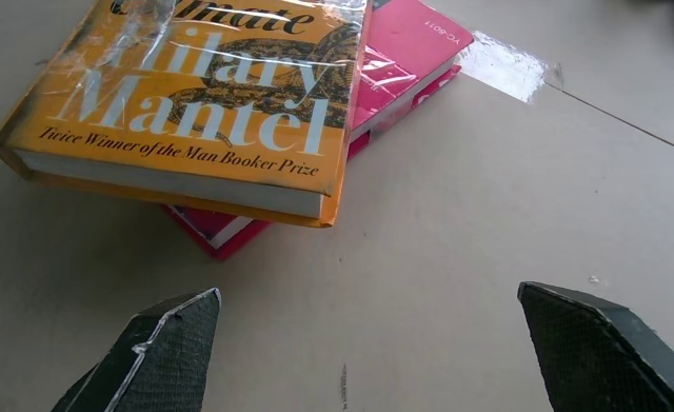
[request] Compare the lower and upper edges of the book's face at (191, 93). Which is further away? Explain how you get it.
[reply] Normal (right, down, forward): (0.03, -0.56, -0.83)
Result: Upper
